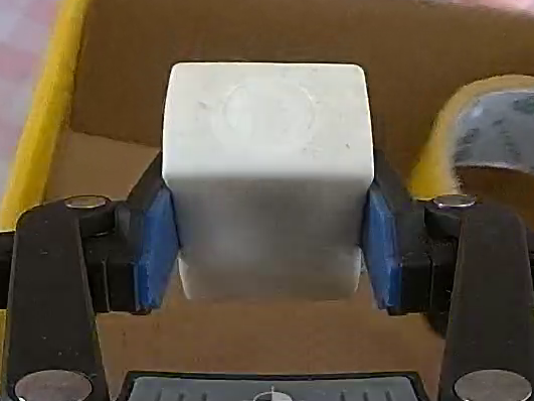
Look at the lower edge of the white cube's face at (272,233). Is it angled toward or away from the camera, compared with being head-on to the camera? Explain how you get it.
Normal (right, down, forward): (-0.02, 0.73, -0.68)
Result: Away.
